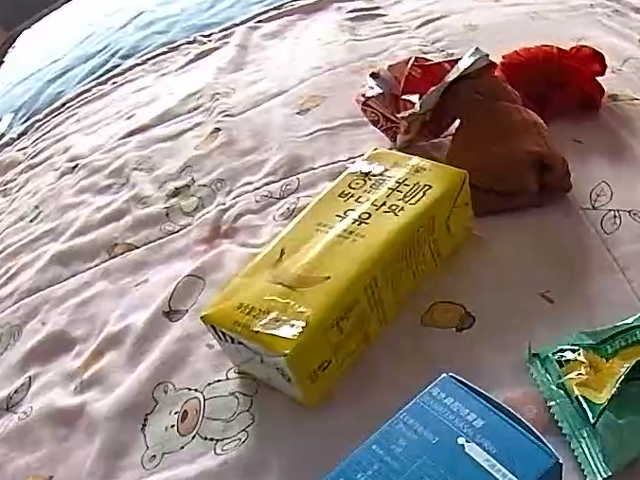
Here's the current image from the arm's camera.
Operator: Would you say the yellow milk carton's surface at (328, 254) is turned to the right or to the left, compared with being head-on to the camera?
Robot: Left.
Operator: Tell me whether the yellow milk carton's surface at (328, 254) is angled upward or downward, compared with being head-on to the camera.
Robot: Up.
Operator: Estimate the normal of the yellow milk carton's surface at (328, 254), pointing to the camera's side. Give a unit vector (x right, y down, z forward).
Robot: x=-0.26, y=-0.72, z=-0.64
